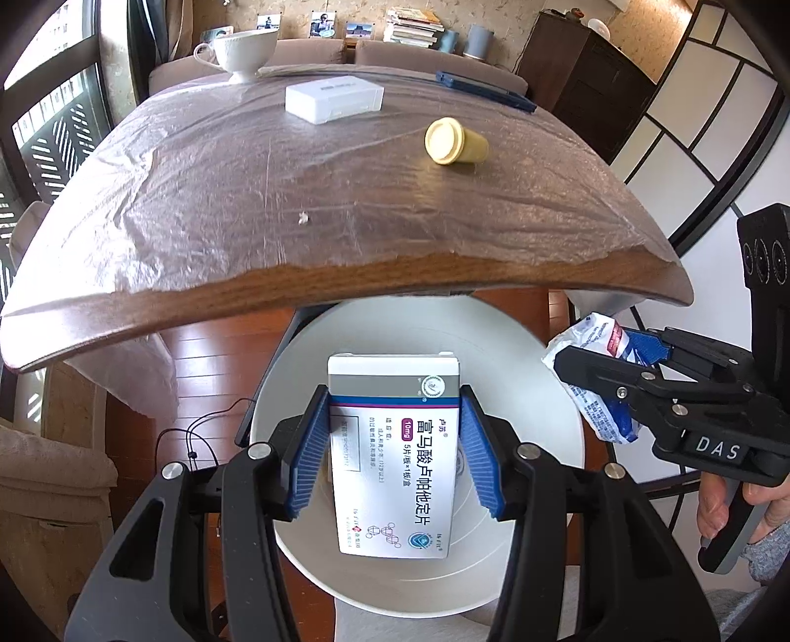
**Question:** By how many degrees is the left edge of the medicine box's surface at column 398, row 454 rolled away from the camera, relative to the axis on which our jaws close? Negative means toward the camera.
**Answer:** 7

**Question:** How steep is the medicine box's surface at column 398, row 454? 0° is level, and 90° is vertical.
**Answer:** 32 degrees

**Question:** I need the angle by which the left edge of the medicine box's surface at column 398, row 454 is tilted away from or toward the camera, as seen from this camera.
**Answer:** away by 6 degrees

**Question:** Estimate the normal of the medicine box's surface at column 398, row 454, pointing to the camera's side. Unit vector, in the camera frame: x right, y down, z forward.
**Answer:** [-0.10, -0.05, -0.99]

